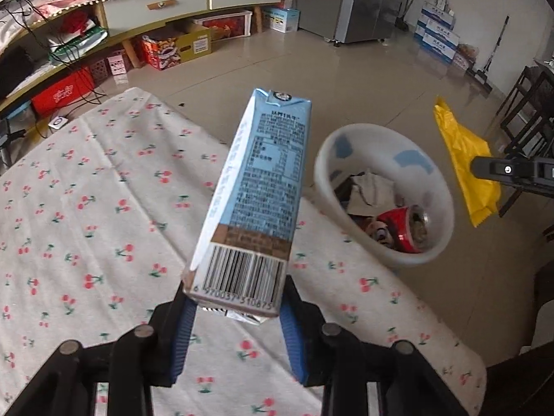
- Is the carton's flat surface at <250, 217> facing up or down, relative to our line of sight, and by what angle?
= Up by 20 degrees
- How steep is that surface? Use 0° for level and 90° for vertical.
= 9 degrees
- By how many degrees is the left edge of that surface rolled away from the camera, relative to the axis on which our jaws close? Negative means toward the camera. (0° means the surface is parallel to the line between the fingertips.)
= 1
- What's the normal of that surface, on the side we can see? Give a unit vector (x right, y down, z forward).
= [0.15, -0.38, -0.91]
